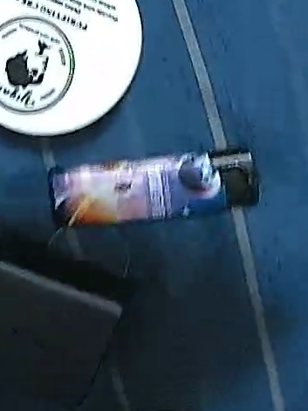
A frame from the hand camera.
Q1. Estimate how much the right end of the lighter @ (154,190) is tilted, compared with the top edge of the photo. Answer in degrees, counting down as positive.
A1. -8

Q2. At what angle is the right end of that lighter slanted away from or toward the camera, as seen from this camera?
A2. 1° toward the camera.

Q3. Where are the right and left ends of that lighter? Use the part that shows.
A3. (258,173) and (50,201)

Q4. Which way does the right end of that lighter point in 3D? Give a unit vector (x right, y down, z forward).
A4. x=0.99, y=-0.13, z=-0.02

